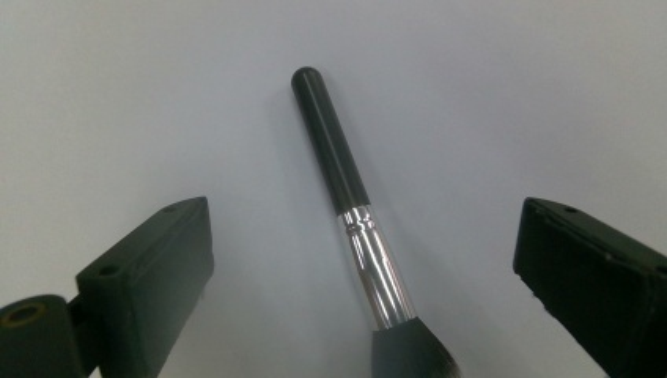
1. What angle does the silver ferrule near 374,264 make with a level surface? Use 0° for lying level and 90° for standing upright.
0°.
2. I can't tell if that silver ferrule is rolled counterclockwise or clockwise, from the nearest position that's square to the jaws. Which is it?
Counterclockwise.
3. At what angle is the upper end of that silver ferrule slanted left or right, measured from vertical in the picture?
Left by 21°.
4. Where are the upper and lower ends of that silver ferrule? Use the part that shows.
353,208 and 397,324
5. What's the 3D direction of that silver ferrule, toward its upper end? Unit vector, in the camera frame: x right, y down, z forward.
x=-0.34, y=-0.91, z=0.24
